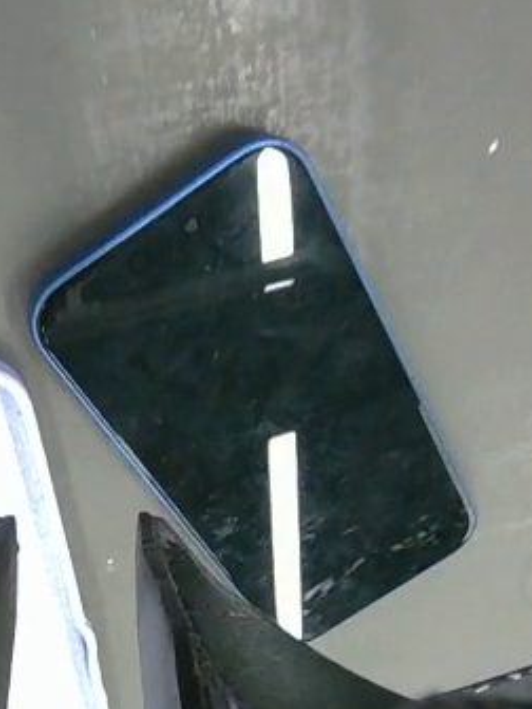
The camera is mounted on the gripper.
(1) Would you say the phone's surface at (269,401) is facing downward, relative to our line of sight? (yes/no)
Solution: Yes
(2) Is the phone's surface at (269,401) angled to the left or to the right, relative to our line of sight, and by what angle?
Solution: 26° to the right
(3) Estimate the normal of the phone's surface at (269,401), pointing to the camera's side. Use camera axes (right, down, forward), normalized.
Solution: x=0.39, y=0.42, z=-0.82
